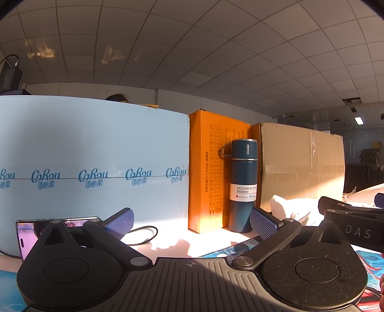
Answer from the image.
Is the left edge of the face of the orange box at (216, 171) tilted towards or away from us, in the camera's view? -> towards us
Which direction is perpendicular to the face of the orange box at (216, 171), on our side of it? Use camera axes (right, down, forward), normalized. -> [0.59, -0.05, -0.81]
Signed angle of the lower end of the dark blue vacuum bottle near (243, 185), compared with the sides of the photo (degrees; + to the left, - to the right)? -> 5
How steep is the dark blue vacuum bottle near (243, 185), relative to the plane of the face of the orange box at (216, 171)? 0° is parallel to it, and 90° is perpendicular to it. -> 4 degrees
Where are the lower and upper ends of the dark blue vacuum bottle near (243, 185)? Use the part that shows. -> (238, 232) and (246, 138)
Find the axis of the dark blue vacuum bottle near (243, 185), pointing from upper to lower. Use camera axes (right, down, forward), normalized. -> [-0.07, 1.00, -0.03]
